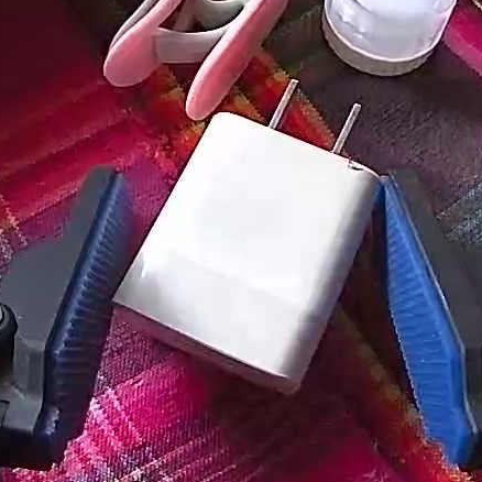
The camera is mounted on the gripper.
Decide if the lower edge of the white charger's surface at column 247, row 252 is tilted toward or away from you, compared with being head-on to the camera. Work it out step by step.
Normal (right, down, forward): [0.01, -0.32, -0.95]
Result: Toward.

